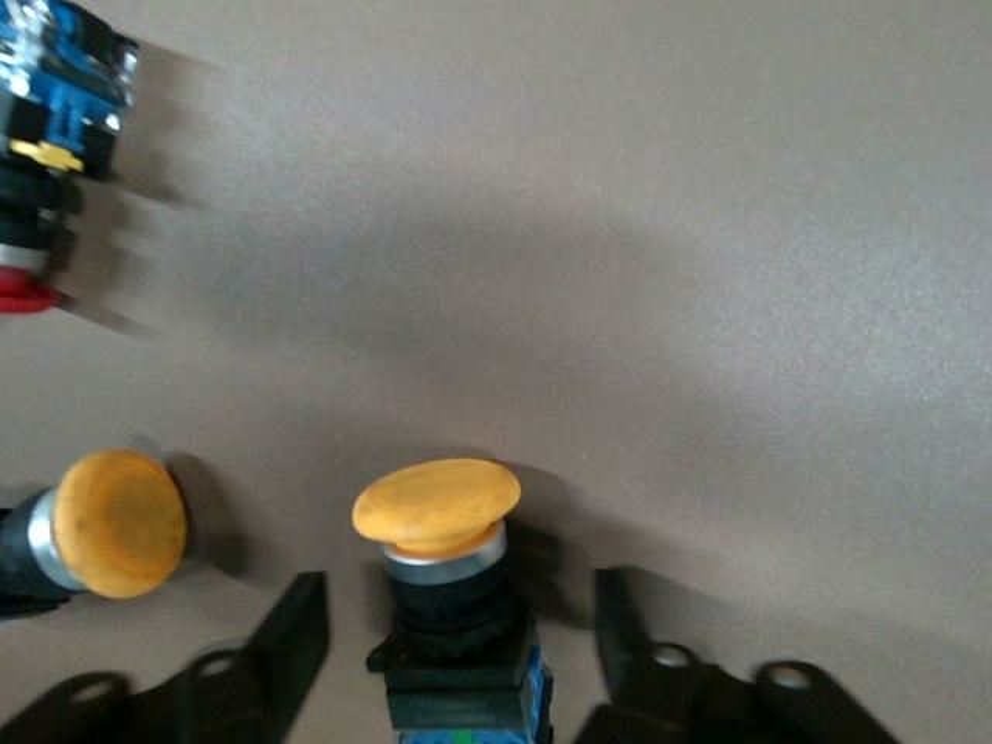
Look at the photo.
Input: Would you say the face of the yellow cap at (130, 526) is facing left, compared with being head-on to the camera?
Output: no
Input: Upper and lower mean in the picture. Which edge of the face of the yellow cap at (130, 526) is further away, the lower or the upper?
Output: the upper edge
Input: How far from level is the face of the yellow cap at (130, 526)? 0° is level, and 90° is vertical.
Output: 89°
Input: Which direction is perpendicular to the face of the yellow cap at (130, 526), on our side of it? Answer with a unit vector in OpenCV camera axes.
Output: x=0.93, y=-0.28, z=-0.22
